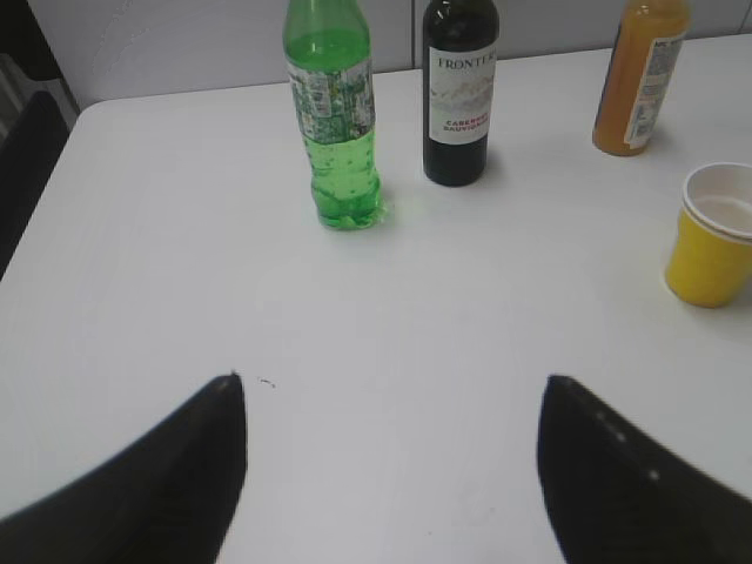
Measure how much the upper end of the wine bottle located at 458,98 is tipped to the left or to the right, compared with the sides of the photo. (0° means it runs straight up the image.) Right by 4 degrees.
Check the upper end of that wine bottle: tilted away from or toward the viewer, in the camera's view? Toward.
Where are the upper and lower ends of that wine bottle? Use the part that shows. 465,0 and 451,186
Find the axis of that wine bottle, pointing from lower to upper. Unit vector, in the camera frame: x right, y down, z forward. x=-0.05, y=-0.60, z=-0.80
